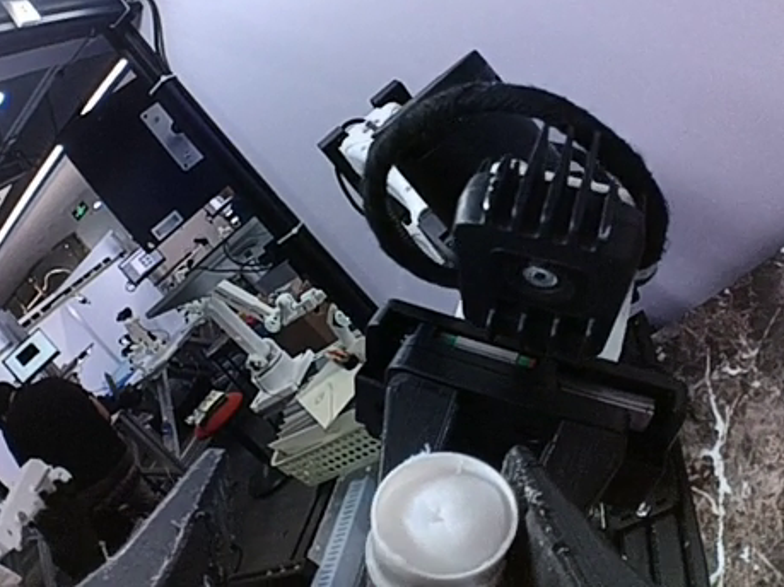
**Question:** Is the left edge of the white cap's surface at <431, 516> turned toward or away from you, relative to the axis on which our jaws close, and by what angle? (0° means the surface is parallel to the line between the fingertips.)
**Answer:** away by 1 deg

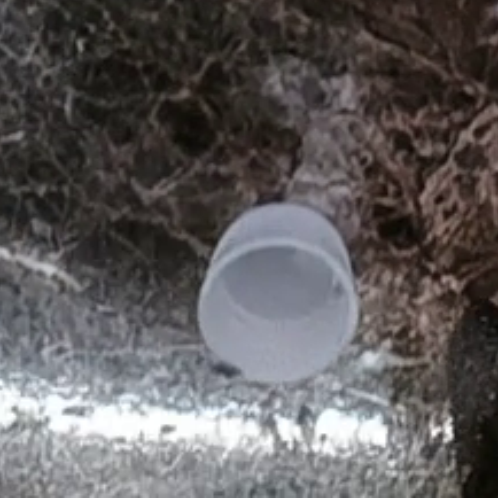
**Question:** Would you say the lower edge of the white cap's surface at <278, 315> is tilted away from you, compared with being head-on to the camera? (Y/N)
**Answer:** Y

